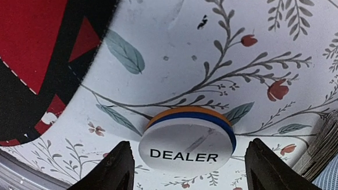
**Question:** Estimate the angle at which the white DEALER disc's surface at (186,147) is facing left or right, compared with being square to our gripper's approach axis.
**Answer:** 0°.

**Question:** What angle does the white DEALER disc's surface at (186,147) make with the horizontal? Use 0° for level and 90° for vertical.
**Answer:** 5°.

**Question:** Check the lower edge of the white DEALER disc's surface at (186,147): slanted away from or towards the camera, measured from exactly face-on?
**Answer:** Away.

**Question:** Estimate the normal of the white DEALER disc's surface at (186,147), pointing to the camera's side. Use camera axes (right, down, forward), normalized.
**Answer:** (-0.07, 0.54, -0.84)

